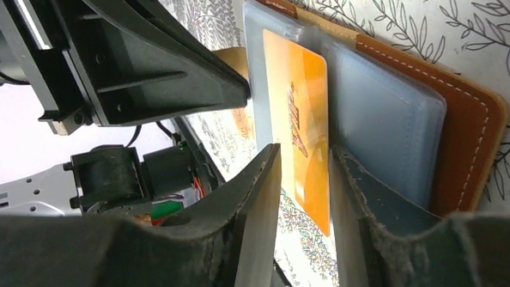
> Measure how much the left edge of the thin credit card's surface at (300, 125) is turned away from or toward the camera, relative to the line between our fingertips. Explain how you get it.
Normal (right, down, forward): (-0.91, 0.28, -0.30)
Line between the fingertips: (0.99, 0.00, -0.15)
Result: 59 degrees away from the camera.
